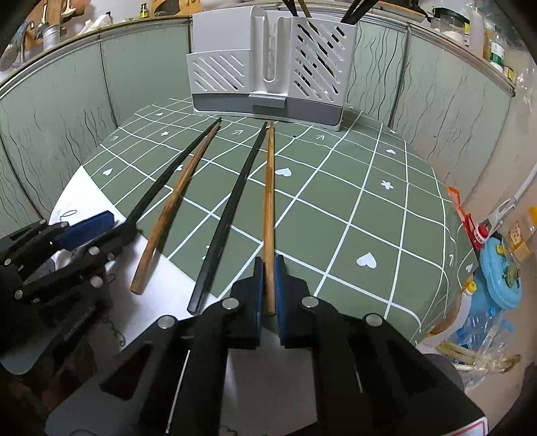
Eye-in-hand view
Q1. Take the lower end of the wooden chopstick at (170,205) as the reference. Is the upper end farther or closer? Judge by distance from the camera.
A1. farther

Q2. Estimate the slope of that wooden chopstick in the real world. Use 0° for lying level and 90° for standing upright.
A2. 0°

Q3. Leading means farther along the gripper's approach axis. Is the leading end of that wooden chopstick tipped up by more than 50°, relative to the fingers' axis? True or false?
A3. false

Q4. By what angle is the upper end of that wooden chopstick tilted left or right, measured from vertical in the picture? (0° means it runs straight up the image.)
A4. 27° right

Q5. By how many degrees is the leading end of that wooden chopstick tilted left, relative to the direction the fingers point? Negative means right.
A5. -5

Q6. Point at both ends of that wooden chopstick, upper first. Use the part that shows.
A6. (219,122) and (133,292)

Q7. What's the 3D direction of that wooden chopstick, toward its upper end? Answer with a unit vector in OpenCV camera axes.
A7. [0.07, -0.75, 0.65]

